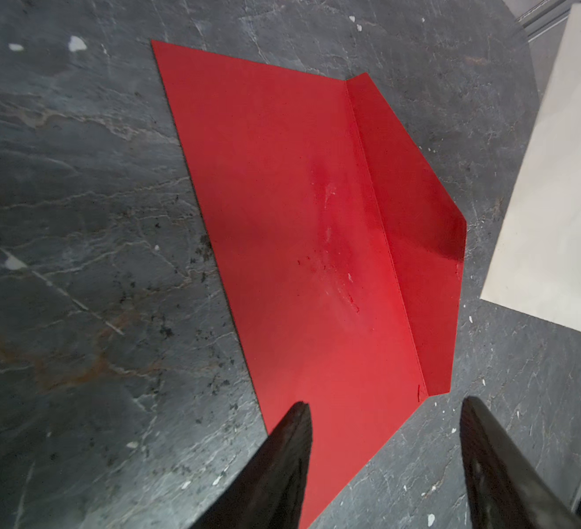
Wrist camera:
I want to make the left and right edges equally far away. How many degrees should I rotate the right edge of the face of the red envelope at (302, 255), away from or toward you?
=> turn it toward me by 28 degrees
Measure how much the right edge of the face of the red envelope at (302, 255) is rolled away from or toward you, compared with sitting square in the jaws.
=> away from me by 43 degrees
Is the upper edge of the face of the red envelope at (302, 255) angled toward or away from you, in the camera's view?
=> away from me
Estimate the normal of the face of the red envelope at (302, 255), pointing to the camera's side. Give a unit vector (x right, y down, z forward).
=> x=0.44, y=-0.12, z=-0.89
